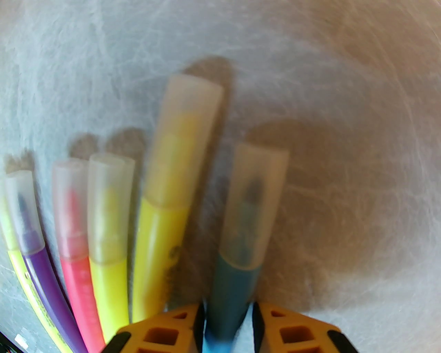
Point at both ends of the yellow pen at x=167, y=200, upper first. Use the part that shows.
x=198, y=78 and x=147, y=324

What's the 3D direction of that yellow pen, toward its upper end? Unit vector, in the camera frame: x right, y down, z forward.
[0.26, -0.96, -0.14]

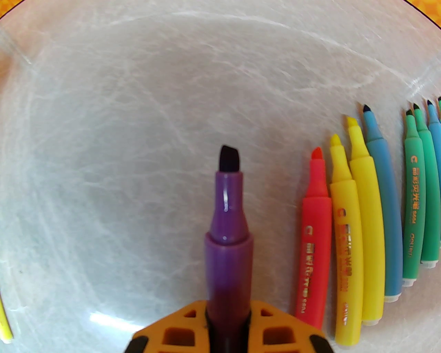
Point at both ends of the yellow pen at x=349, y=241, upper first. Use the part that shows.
x=332, y=135 and x=345, y=346

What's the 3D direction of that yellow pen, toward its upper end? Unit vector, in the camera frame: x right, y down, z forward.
[-0.10, -0.97, 0.20]

